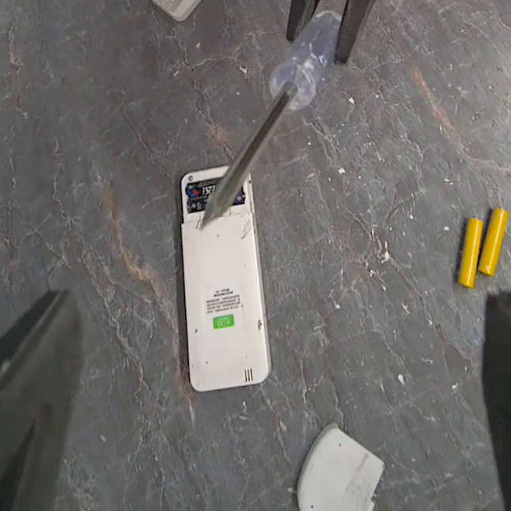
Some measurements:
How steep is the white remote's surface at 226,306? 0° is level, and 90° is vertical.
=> 1°
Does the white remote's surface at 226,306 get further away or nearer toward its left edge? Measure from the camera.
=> further away
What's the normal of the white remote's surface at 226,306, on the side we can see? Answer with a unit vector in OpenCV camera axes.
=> (-0.17, -0.02, -0.98)
